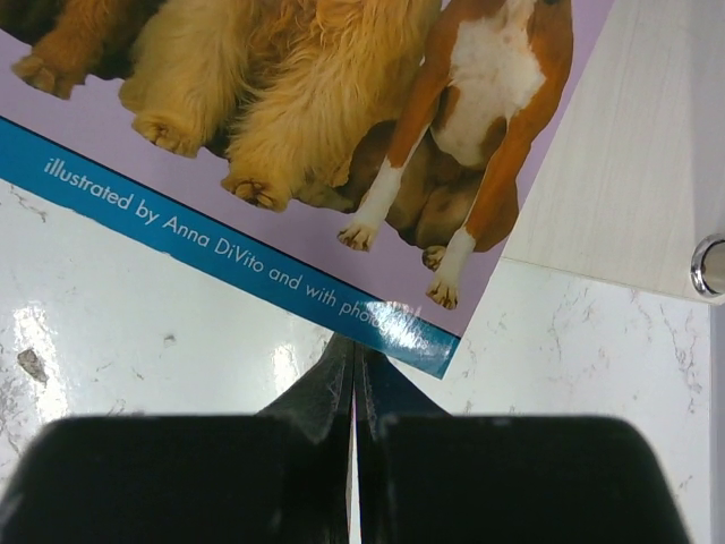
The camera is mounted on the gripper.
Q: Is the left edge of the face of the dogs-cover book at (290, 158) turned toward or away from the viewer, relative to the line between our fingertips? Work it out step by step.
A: Normal (right, down, forward): x=0.20, y=0.07, z=-0.98
Line between the fingertips: x=1.00, y=-0.01, z=0.01
Result: Toward.
